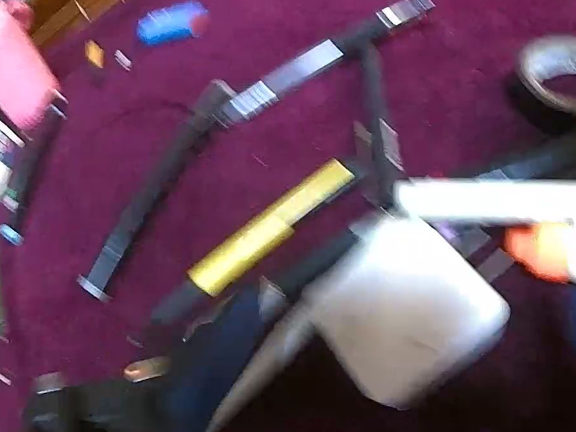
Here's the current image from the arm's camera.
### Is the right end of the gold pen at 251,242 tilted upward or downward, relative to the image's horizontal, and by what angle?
Upward by 39°.

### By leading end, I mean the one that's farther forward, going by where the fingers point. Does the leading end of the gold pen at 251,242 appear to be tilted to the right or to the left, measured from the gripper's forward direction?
To the right.

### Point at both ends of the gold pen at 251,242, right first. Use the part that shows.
354,161 and 153,325

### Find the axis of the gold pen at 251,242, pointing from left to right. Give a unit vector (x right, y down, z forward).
[0.79, -0.62, 0.03]

